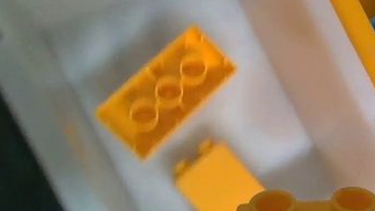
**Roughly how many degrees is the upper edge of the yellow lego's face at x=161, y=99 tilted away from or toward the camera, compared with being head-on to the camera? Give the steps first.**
Normal (right, down, forward): x=0.06, y=-0.15, z=-0.99
Result: Away by 10 degrees

